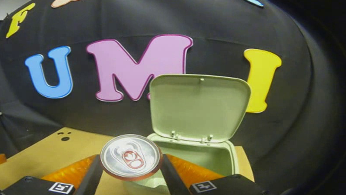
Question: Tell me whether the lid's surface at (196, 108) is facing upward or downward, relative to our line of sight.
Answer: down

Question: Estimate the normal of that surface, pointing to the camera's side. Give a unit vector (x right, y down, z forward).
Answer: x=-0.15, y=0.44, z=-0.88

